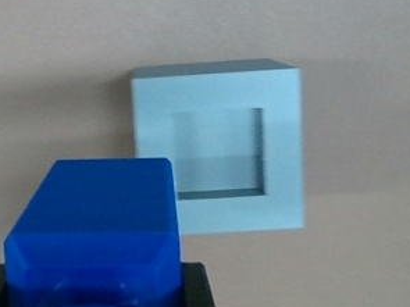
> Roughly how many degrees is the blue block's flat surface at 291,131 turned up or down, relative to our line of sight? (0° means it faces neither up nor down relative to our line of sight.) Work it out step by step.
Normal (right, down, forward): [0.11, 0.22, -0.97]
Result: 11° down
